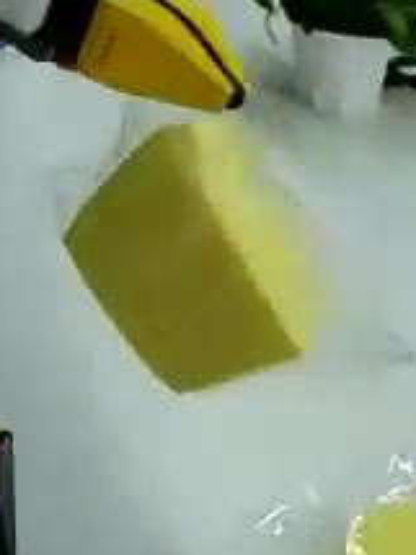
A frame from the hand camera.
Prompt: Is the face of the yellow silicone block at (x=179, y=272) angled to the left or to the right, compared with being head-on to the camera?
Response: Left.

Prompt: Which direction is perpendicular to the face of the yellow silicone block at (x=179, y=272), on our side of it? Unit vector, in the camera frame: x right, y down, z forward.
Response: [-0.47, 0.31, -0.82]

